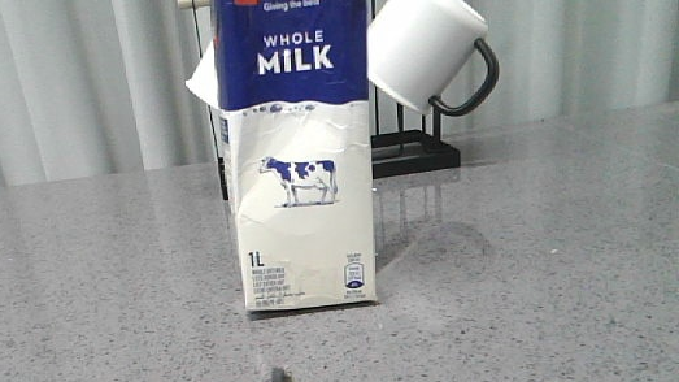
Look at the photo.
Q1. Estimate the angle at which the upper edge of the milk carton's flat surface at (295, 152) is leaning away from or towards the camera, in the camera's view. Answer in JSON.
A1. {"direction": "towards", "degrees": 9}

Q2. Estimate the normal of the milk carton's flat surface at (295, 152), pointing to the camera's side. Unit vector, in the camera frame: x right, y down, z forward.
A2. x=0.10, y=0.22, z=-0.97

